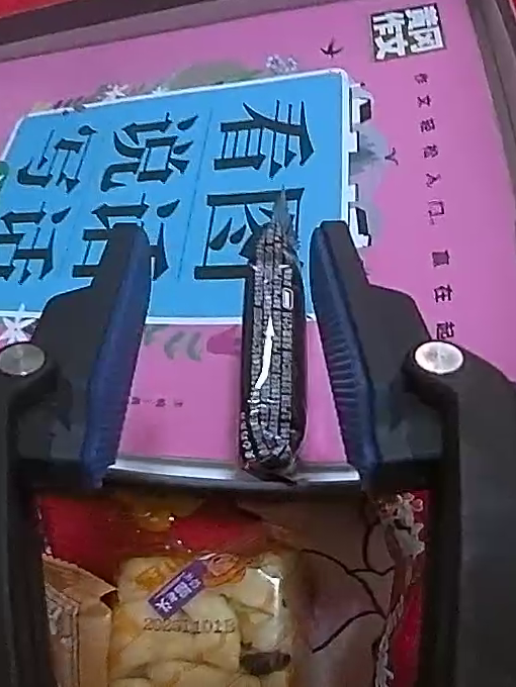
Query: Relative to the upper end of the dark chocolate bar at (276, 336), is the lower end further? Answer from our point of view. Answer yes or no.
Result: No.
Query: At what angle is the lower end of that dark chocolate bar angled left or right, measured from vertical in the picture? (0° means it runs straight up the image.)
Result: 0 degrees.
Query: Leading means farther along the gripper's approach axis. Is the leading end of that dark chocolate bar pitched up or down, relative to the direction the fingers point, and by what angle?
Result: 34 degrees up.
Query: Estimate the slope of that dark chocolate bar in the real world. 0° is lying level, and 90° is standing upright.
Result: 4 degrees.
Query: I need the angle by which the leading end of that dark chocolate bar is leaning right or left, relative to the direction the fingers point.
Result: 2 degrees right.
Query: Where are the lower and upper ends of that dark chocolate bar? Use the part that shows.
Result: (274, 480) and (275, 191)
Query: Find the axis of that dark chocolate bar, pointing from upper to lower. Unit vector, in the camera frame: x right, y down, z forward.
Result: (-0.01, 0.96, -0.29)
